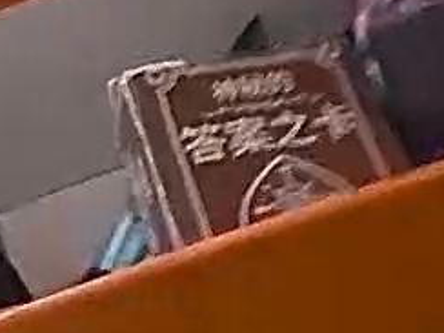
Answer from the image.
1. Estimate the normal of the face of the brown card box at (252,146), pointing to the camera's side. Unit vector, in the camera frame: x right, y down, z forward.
[-0.04, -0.69, -0.72]
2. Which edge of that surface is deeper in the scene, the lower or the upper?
Upper.
